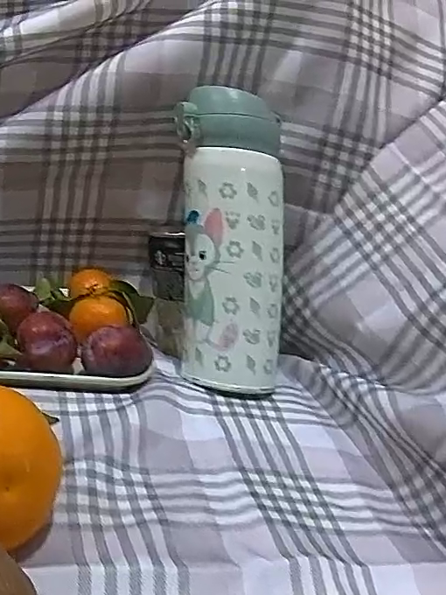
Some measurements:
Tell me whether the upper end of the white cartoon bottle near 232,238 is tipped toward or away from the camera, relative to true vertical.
Away.

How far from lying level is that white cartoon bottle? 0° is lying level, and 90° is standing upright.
70 degrees.

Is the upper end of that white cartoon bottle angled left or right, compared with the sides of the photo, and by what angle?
Left by 1 degree.

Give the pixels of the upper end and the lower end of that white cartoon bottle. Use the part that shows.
223,85 and 227,394

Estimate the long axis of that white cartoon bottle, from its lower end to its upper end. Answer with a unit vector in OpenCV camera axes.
(0.07, -1.00, -0.03)

